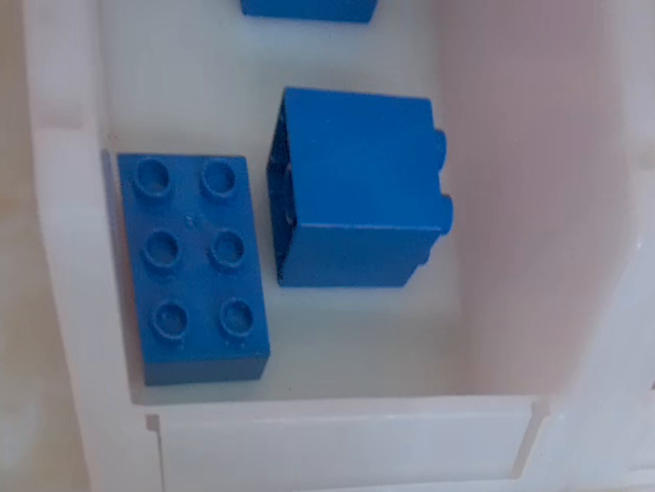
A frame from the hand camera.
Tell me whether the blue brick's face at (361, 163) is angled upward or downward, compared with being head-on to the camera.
up
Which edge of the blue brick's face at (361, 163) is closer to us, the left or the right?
left
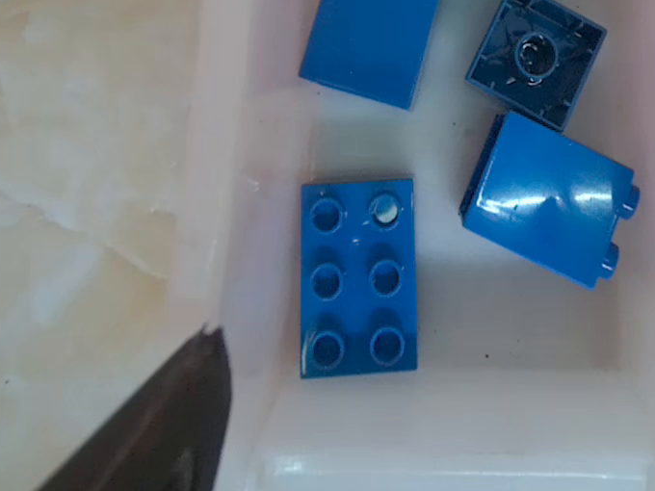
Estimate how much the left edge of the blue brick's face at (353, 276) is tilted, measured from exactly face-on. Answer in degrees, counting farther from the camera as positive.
6
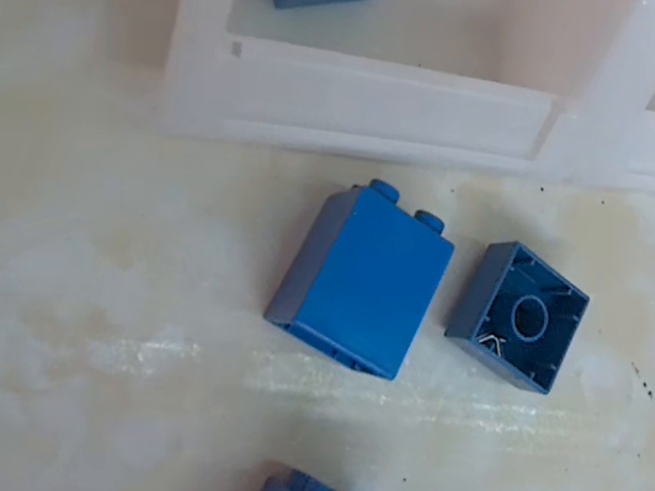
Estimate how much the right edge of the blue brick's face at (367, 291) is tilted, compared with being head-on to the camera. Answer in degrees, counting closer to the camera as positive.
-19
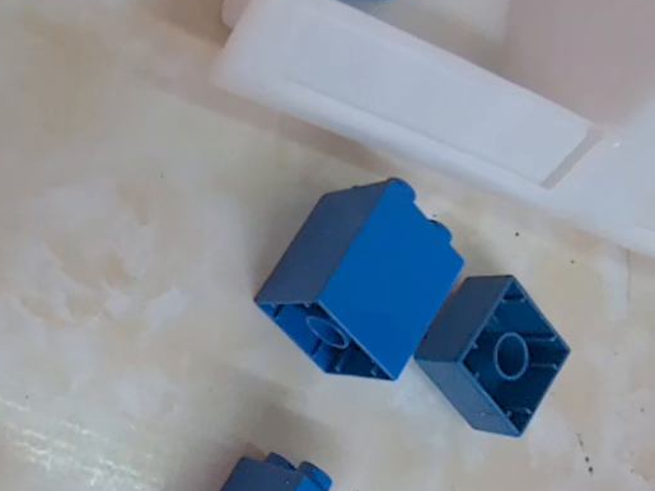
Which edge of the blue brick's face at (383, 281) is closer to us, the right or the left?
left
